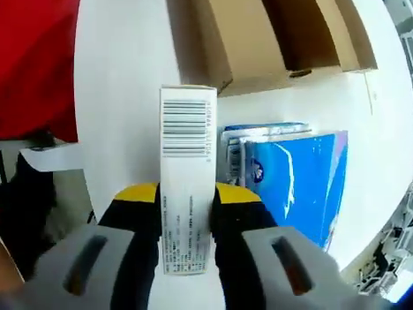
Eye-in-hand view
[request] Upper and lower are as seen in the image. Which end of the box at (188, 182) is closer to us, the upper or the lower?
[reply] Upper
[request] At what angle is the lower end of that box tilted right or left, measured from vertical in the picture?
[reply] Left by 2 degrees
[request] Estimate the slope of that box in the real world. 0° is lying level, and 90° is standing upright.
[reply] 2 degrees
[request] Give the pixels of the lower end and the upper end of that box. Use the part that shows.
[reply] (184, 275) and (190, 86)
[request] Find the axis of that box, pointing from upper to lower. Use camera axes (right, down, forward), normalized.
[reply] (-0.03, 0.99, 0.17)
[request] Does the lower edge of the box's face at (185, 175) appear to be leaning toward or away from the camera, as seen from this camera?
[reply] Away
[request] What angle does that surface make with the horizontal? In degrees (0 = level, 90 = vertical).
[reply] 2 degrees
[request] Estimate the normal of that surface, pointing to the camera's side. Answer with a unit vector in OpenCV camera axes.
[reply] (0.18, 0.17, -0.97)
